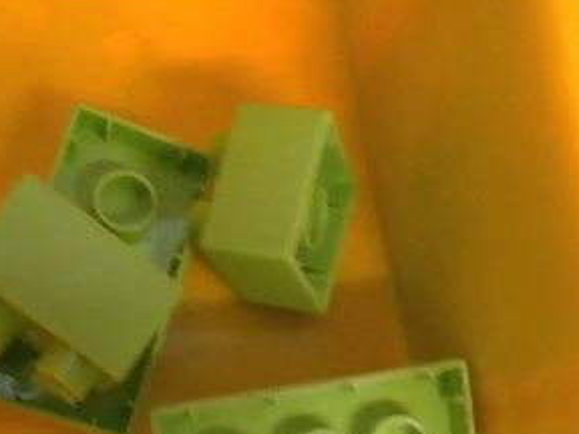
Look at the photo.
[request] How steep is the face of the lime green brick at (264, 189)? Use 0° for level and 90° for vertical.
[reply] 26°
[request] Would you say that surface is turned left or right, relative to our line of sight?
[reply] left
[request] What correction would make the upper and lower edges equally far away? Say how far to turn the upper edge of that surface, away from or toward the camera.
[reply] turn it toward the camera by 26°
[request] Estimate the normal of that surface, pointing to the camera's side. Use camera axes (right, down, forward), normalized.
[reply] (-0.20, -0.40, -0.90)
